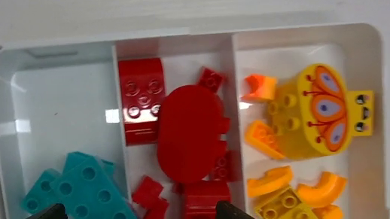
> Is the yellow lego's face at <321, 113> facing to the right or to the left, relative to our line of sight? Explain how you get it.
Normal (right, down, forward): [0.34, -0.31, -0.89]
Result: Right
